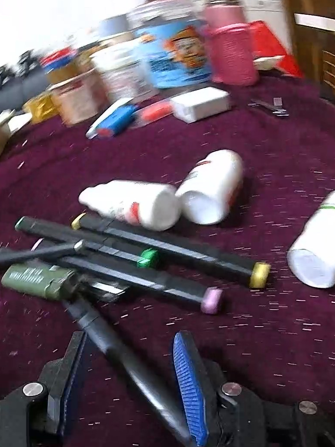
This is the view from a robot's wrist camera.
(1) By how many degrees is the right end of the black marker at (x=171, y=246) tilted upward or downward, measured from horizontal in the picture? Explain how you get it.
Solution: Ends: right (x=267, y=279); left (x=73, y=216)
Result: Downward by 18 degrees.
